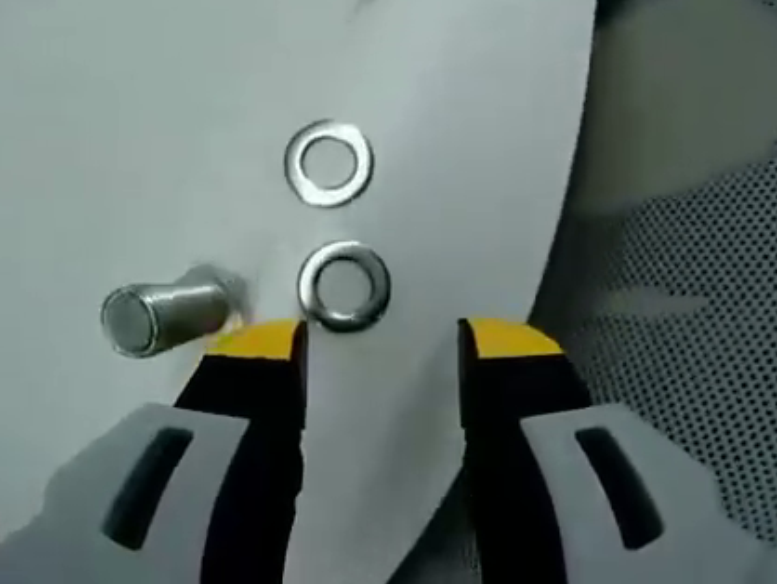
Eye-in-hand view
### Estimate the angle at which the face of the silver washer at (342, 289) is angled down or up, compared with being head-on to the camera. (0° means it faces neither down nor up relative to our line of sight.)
4° down

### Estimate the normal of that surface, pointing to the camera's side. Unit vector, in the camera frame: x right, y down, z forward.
x=0.10, y=0.07, z=-0.99

